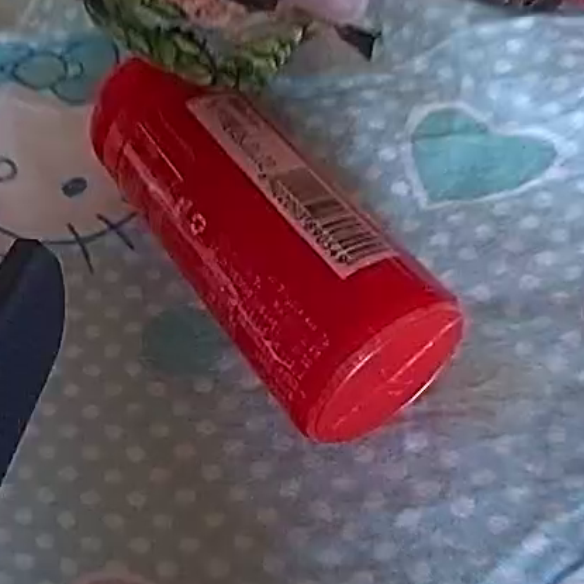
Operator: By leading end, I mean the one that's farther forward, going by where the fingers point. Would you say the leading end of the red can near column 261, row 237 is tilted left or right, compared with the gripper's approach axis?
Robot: Left
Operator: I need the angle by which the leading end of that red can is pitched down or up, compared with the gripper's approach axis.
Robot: 19 degrees up
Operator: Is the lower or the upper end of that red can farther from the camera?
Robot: Upper
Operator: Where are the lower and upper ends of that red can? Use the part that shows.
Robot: column 408, row 403 and column 120, row 64
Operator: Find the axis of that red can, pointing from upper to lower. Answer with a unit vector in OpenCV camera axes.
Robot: x=0.54, y=0.65, z=-0.54
